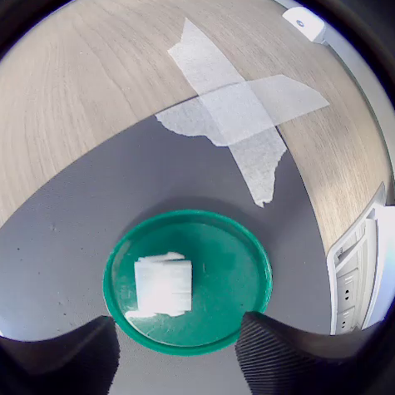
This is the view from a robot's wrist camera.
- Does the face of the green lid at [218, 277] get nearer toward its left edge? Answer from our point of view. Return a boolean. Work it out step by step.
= Normal (right, down, forward): (0.11, 0.03, -0.99)
Result: True
